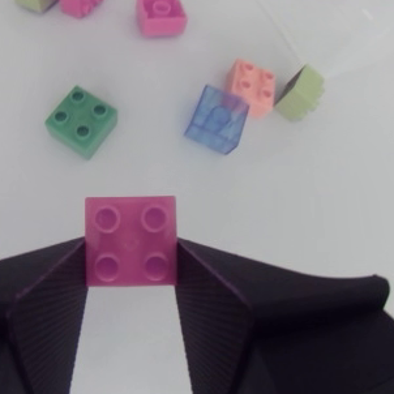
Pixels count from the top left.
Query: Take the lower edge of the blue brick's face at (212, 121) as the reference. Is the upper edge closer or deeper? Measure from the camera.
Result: deeper
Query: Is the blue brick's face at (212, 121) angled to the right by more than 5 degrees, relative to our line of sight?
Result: yes
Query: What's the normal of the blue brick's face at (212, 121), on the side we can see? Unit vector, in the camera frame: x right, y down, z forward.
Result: x=0.26, y=-0.17, z=-0.95
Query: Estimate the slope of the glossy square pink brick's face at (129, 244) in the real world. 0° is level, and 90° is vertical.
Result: 10 degrees
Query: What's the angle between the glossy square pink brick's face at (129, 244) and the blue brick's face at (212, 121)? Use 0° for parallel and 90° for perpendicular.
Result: 9 degrees
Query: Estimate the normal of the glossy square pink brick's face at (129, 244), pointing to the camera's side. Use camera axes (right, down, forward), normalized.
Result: x=0.18, y=-0.03, z=-0.98
